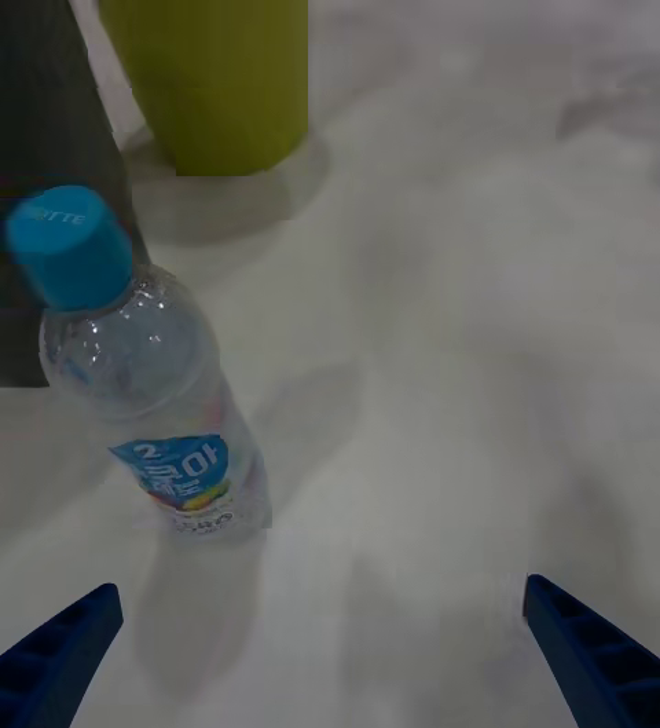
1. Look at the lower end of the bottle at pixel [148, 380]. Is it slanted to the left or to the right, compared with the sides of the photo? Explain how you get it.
Ends: lower [243, 538]; upper [37, 194]
Result: right
